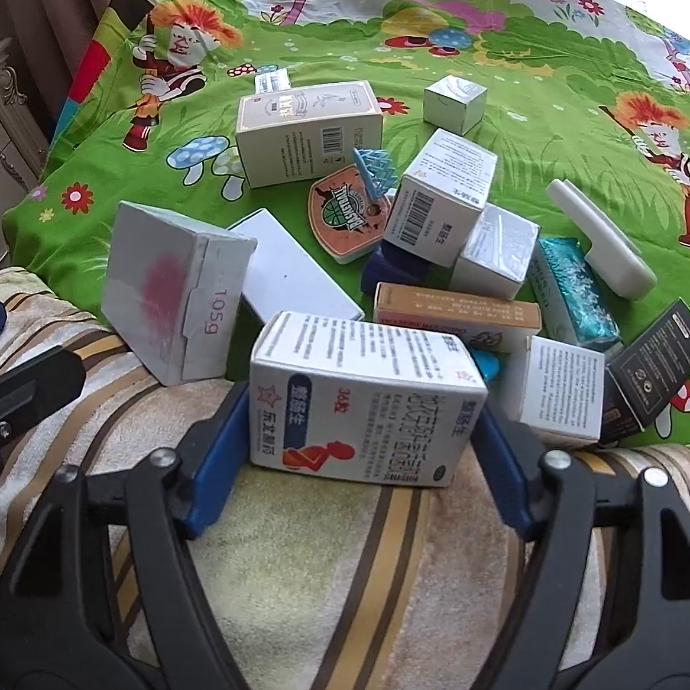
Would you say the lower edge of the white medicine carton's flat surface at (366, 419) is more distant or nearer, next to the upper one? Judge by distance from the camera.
more distant
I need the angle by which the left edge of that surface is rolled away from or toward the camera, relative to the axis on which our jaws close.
0°
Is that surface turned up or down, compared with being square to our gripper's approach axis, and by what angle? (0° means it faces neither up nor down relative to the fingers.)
0°
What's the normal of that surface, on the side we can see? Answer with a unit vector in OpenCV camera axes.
x=-0.05, y=0.41, z=-0.91
